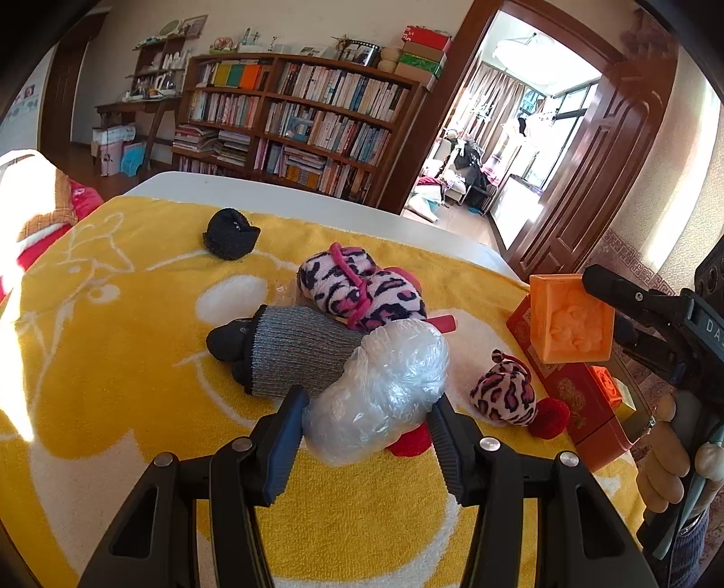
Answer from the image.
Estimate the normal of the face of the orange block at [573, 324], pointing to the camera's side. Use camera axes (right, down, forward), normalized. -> (-0.41, 0.12, -0.91)
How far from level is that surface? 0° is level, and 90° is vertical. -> 74 degrees
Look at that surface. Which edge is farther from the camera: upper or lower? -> lower
